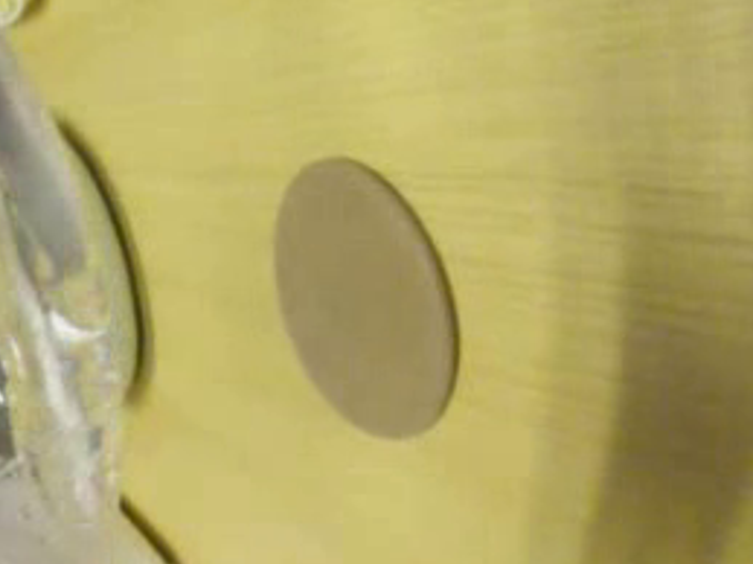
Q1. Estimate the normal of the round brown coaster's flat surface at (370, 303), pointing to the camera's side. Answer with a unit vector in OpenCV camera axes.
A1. x=-0.80, y=0.28, z=-0.54

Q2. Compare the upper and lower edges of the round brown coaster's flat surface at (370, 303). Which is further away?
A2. The lower edge

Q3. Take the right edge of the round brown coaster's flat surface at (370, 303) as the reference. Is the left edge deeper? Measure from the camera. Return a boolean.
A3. True

